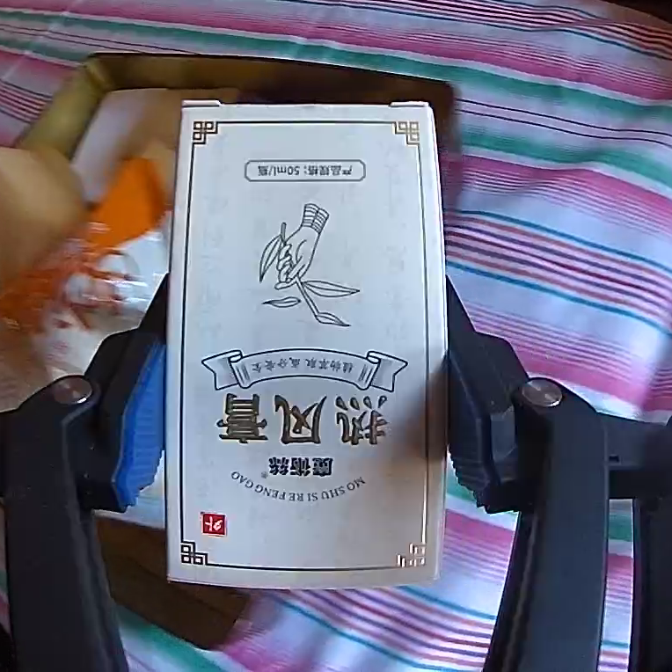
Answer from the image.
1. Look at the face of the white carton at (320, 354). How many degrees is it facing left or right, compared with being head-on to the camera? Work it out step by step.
Normal (right, down, forward): (0.04, 0.03, -1.00)
Result: right by 1 degree
